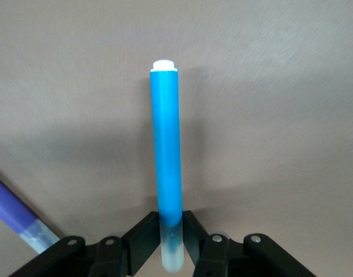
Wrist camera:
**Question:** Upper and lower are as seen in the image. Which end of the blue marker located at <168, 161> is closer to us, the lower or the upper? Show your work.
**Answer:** Ends: lower <174, 272>; upper <162, 60>
Axis, upper to lower (right, down, forward): x=0.04, y=0.98, z=0.18
Result: Upper.

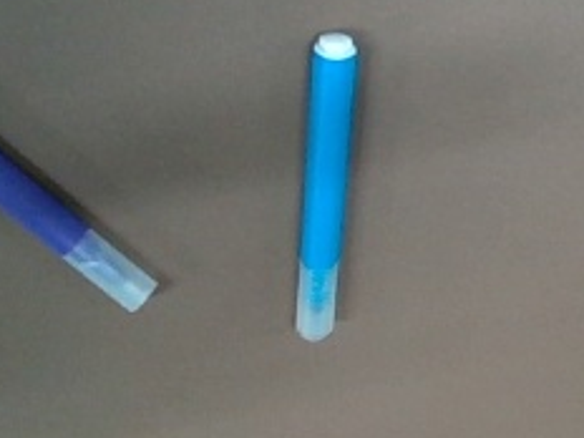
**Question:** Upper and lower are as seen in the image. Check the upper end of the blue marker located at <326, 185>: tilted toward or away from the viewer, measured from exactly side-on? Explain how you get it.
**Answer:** Ends: upper <339, 33>; lower <313, 341>
Axis, lower to upper (right, down, forward): x=0.04, y=-0.83, z=-0.56
Result: Toward.

